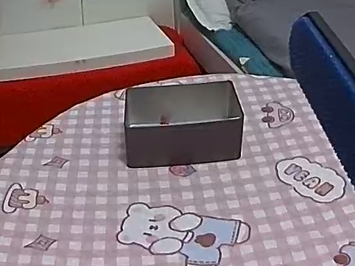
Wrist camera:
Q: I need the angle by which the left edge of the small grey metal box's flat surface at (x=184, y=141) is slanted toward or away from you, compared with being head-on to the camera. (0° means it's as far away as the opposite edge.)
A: toward me by 7 degrees
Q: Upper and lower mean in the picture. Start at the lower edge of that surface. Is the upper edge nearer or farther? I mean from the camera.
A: nearer
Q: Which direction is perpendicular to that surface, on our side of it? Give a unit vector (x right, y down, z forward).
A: (0.08, 0.58, -0.81)
